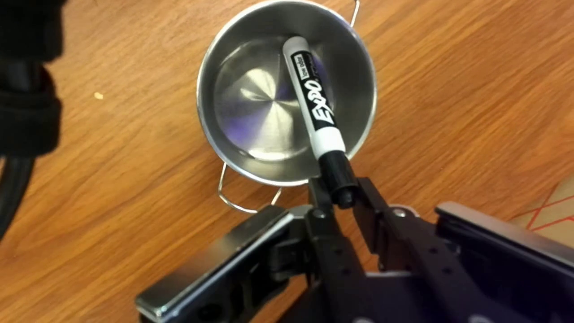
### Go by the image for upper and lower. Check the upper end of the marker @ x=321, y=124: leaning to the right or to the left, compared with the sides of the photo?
To the left.

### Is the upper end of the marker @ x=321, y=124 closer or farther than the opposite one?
Farther.

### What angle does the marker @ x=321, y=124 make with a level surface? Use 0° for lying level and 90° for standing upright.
35 degrees.

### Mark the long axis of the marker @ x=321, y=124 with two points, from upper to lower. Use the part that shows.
x=293, y=36 and x=348, y=207

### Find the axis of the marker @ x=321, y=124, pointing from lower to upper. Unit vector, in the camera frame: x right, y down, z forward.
[-0.22, -0.88, 0.42]

